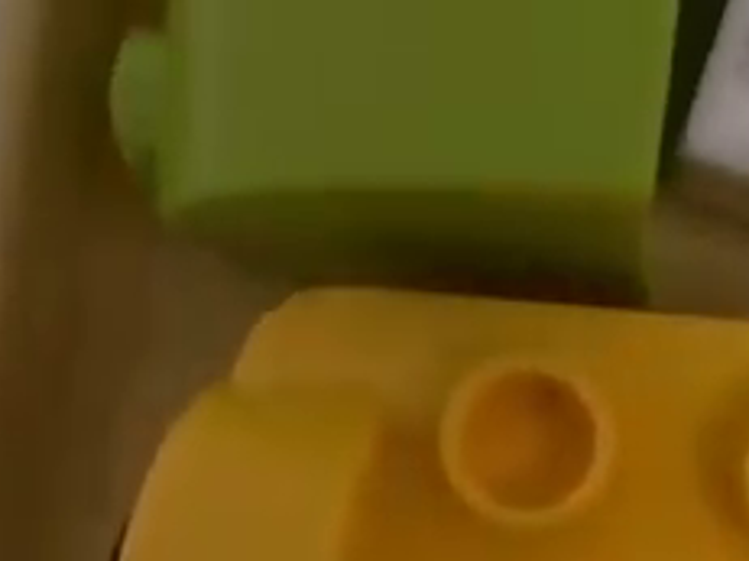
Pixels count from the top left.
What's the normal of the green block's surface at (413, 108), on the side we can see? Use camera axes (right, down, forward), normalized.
x=-0.40, y=-0.17, z=-0.90
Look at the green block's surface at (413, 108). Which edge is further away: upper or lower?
The upper edge
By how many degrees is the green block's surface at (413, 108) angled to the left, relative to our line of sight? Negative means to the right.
22
